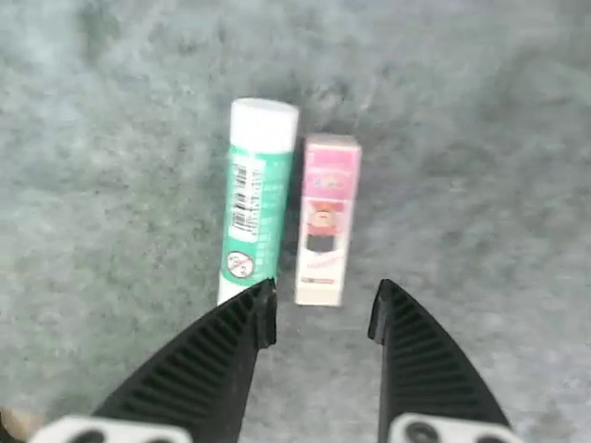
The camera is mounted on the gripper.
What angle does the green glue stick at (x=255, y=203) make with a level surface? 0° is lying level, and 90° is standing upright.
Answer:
2 degrees.
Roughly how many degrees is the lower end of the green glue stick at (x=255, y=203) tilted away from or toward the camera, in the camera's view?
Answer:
25 degrees away from the camera.
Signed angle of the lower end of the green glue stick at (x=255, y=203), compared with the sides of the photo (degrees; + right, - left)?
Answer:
-7
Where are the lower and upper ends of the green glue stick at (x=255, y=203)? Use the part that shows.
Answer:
(x=243, y=305) and (x=268, y=99)
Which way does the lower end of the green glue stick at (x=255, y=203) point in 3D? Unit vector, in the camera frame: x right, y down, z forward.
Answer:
[-0.15, 0.90, 0.42]
